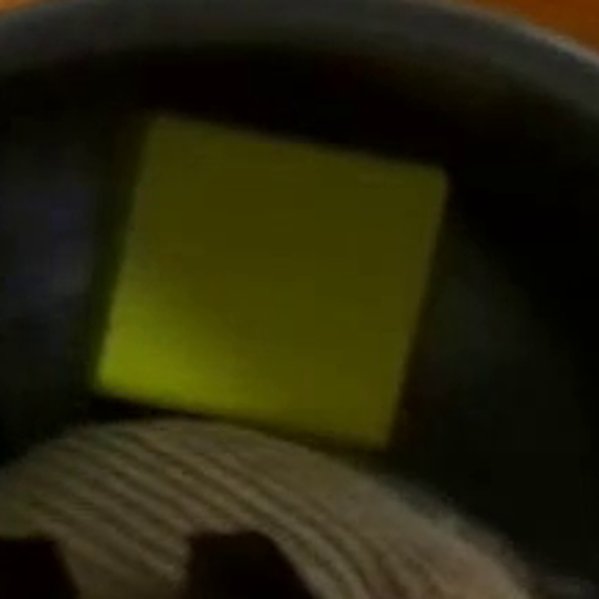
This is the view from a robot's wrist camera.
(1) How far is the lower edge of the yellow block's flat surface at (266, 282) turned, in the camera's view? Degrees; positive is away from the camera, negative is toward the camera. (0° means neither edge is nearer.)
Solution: 4
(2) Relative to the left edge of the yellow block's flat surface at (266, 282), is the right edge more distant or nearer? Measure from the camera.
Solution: more distant
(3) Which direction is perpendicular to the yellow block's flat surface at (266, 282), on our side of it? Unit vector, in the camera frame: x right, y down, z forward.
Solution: (0.20, 0.08, -0.98)
